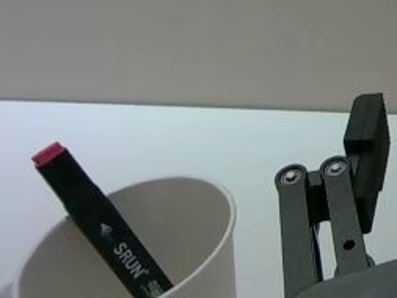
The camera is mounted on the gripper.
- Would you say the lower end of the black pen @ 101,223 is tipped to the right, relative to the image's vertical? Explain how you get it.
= Ends: lower 160,296; upper 41,150
Result: Yep
